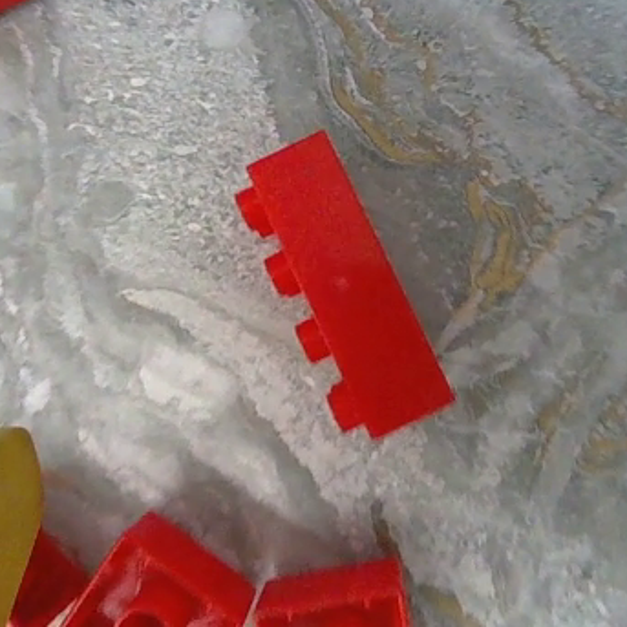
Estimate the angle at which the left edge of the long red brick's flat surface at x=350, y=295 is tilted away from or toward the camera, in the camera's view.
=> 1° away from the camera
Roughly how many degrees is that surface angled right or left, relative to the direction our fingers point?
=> 0°
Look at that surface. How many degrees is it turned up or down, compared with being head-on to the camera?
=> 0°
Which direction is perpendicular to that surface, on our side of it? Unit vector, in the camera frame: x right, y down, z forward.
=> x=-0.06, y=0.02, z=-1.00
